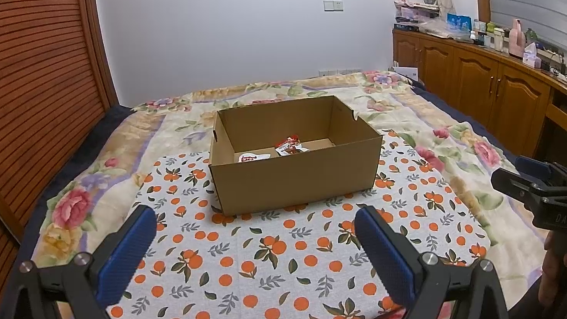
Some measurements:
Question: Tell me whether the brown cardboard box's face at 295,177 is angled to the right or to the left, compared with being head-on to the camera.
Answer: Right

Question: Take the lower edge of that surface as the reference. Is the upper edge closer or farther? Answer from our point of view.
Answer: Closer

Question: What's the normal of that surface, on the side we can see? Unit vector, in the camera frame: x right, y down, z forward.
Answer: [0.21, 0.57, -0.79]

